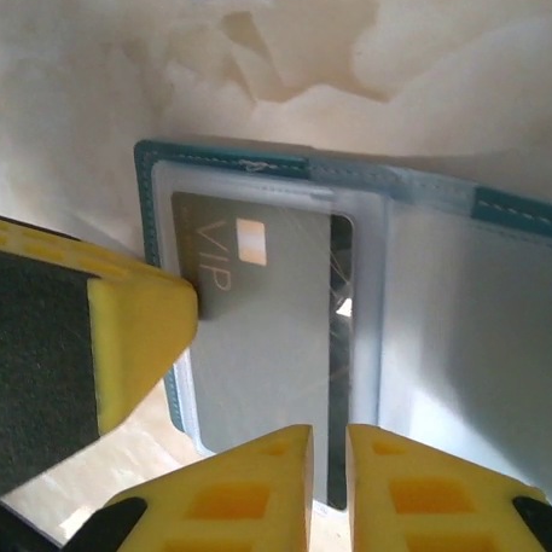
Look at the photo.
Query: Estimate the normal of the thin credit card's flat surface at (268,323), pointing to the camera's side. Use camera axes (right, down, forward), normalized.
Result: (-0.58, 0.31, -0.76)
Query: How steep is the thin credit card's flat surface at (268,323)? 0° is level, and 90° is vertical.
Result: 2 degrees
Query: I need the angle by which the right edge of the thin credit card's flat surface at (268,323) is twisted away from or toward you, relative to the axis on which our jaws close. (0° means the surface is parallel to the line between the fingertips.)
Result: 30 degrees toward me
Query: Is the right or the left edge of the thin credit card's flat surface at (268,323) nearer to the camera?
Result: the right edge
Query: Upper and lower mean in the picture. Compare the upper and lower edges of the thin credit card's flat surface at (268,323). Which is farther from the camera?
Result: the lower edge
